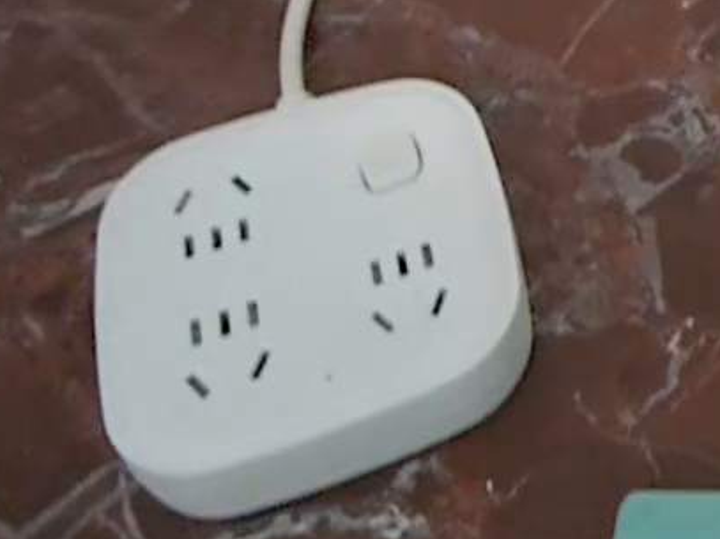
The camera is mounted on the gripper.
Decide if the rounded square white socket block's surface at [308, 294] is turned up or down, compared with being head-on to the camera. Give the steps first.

Normal (right, down, forward): [-0.24, -0.50, -0.83]
Result: Up.

